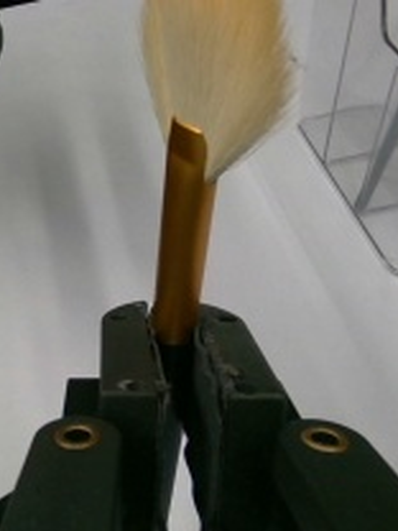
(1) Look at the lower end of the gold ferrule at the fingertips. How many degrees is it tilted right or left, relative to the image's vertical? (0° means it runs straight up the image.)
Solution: 5° left.
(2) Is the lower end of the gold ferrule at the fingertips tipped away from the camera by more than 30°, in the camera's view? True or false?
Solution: False.
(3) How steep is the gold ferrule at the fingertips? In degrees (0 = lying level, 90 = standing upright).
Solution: 63°.
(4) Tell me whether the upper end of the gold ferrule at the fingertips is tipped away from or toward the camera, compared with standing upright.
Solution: Away.
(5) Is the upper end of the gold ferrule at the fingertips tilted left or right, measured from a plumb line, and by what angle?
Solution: 8° right.
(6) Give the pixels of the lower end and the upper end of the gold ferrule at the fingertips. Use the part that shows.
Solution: (175, 344) and (193, 122)
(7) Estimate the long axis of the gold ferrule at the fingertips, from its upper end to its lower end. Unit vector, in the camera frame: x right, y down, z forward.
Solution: x=-0.09, y=0.92, z=0.39
